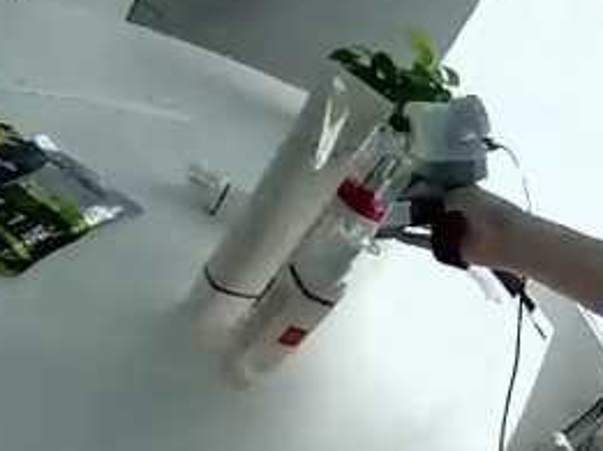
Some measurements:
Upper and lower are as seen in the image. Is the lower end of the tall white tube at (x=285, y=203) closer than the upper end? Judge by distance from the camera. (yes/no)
no
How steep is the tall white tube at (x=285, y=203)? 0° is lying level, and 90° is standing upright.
88°
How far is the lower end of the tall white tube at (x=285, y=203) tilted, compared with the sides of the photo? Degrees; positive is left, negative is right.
33
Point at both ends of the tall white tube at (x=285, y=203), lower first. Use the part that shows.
(x=203, y=324) and (x=361, y=80)
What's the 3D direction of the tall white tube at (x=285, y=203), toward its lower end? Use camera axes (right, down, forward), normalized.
x=-0.55, y=0.77, z=0.32
